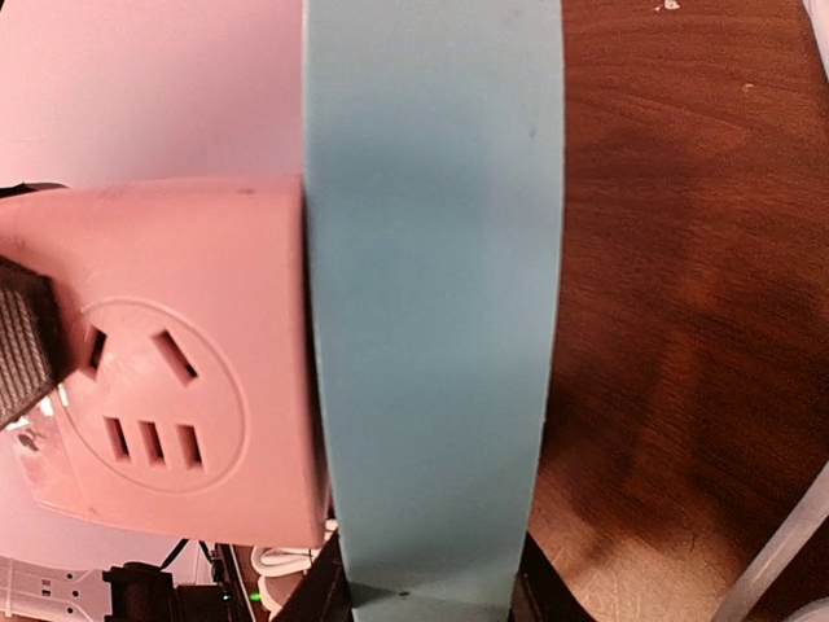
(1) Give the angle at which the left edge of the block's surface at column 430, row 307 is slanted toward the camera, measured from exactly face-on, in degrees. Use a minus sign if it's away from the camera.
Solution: 3
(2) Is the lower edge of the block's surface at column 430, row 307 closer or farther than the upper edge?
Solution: Farther.
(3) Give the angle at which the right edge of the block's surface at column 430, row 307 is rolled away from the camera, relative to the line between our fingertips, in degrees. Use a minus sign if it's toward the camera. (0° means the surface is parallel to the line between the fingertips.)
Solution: 2
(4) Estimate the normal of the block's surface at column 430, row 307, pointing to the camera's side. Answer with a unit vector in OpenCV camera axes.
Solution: [0.02, 0.27, -0.96]
